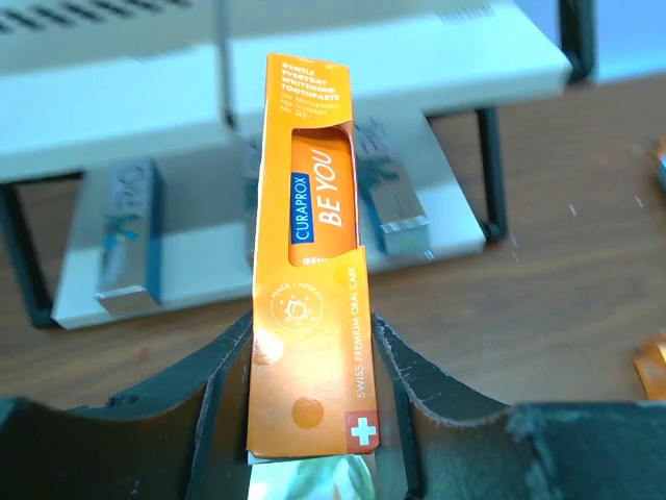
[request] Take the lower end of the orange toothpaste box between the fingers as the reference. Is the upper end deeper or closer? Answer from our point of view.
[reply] deeper
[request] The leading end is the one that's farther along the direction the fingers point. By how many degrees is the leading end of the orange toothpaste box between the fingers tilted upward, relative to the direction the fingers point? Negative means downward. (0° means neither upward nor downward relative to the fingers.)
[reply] 16
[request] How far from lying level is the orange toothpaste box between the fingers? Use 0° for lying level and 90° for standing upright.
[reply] 7 degrees
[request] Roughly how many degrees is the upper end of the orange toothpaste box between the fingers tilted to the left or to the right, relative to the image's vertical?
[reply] 1 degree left
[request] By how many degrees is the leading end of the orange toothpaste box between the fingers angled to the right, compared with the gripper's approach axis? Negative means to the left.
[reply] -3
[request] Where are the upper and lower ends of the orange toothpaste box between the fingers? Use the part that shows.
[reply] (306,54) and (316,456)
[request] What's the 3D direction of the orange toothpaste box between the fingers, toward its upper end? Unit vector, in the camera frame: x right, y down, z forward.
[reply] (-0.05, -0.89, 0.45)
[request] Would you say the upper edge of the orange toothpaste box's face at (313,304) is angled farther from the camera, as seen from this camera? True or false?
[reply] true
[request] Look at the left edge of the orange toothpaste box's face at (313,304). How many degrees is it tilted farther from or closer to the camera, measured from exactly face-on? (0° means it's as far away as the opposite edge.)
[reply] 4 degrees closer
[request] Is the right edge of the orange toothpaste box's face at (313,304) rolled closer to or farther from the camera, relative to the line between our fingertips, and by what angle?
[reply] 7 degrees farther
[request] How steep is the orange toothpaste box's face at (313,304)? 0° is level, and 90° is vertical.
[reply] 12 degrees
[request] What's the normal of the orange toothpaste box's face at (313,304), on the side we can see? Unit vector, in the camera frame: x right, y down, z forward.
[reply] (0.12, -0.43, -0.90)
